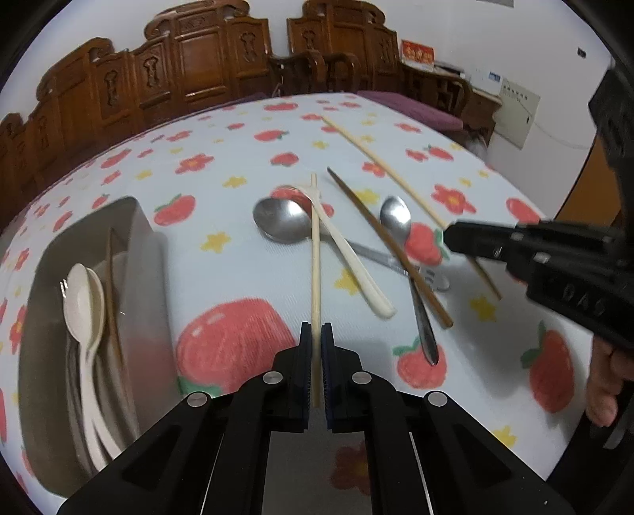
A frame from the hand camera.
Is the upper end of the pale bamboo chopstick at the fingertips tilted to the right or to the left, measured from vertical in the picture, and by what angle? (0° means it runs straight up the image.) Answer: 0°
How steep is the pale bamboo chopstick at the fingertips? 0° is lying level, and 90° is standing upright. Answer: 2°
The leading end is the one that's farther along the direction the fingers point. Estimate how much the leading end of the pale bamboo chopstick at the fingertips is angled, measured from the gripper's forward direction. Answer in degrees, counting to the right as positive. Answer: 0
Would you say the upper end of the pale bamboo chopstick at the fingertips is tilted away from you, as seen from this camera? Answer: Yep
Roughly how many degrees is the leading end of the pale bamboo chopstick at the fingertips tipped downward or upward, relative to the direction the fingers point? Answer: Up by 35°
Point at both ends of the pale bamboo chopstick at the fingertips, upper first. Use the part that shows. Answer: [315, 204] and [316, 407]
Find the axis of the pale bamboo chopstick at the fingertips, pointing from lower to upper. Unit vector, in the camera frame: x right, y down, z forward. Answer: x=0.00, y=-0.74, z=0.67
